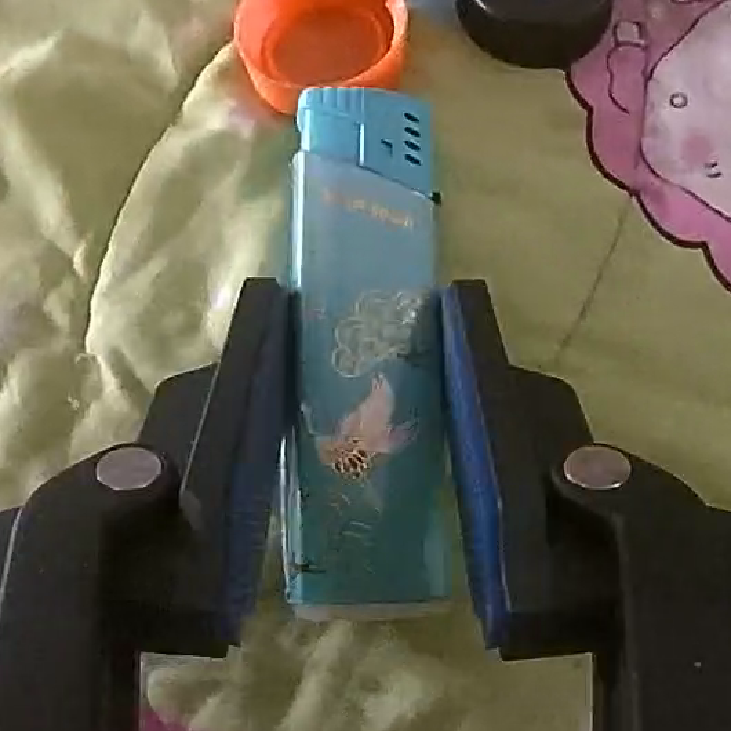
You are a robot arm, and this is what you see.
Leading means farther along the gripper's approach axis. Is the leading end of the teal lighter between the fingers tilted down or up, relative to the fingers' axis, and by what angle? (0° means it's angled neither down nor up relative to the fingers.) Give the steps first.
Ends: upper <364, 87>; lower <368, 615>
Axis, lower to upper (right, down, forward): x=-0.01, y=-0.97, z=0.24
Fingers: x=0.01, y=-0.56, z=0.83
Result: 42 degrees up
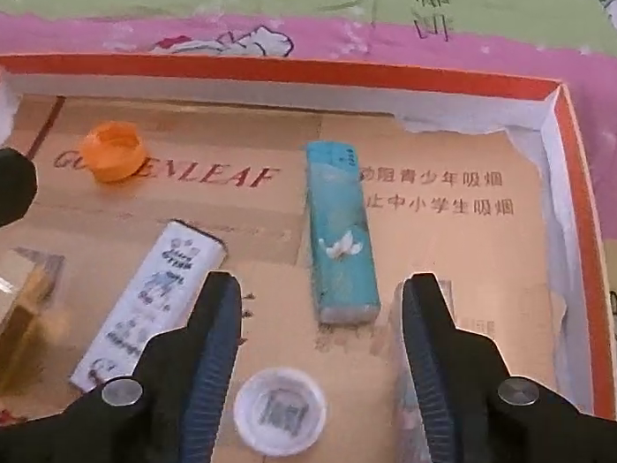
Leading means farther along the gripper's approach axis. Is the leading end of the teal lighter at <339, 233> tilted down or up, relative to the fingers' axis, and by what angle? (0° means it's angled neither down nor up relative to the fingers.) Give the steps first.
Ends: upper <328, 140>; lower <349, 326>
Axis, lower to upper (right, down, forward): x=-0.06, y=-0.83, z=0.55
Fingers: x=0.03, y=-0.40, z=0.91
Result: 33 degrees up
